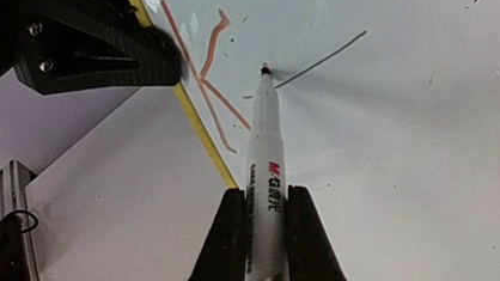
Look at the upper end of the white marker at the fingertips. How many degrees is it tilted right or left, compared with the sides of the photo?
1° right.
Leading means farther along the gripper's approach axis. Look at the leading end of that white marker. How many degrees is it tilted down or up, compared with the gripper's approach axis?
5° down.
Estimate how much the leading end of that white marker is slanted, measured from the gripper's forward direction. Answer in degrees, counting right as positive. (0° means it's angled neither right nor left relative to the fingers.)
0
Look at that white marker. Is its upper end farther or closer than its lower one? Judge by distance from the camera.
Farther.
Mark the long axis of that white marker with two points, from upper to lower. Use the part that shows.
x=267, y=65 and x=265, y=280
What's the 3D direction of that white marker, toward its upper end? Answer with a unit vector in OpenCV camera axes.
x=0.04, y=-0.66, z=0.75
